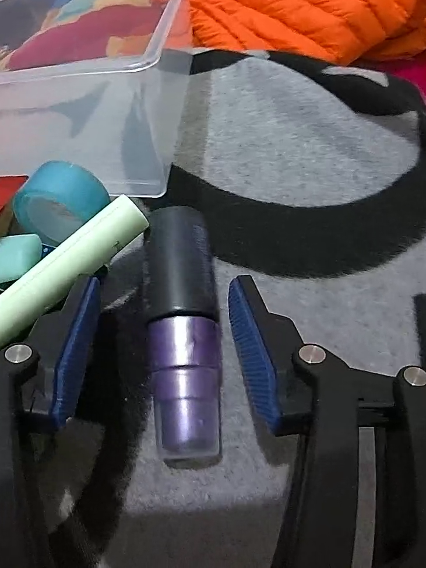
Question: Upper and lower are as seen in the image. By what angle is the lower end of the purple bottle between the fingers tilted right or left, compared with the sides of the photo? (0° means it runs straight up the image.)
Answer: Right by 4 deg.

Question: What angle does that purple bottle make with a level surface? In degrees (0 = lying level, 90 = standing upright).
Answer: 8 deg.

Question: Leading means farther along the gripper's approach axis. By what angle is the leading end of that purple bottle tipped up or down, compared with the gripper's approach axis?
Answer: Up by 42 deg.

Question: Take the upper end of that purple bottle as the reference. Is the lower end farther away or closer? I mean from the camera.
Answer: Closer.

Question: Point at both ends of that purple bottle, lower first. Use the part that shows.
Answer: (192, 459) and (173, 207)

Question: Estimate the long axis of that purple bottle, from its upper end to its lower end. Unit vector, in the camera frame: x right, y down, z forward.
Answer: [0.11, 0.94, -0.32]

